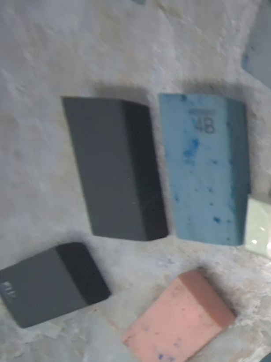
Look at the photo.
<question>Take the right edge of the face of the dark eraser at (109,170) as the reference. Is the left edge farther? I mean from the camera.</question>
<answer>yes</answer>
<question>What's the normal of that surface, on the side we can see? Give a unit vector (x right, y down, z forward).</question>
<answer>(-0.75, 0.11, -0.65)</answer>
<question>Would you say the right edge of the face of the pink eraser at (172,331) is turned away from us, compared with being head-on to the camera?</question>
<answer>no</answer>
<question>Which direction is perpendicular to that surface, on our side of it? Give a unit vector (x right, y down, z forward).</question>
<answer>(-0.75, 0.11, -0.65)</answer>
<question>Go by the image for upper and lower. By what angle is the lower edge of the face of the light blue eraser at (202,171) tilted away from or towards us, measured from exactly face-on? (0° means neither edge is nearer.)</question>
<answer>5 degrees away from us</answer>
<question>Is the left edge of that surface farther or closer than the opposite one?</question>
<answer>farther</answer>
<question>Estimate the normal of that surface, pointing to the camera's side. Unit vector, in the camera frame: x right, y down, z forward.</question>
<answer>(-0.76, 0.11, -0.65)</answer>
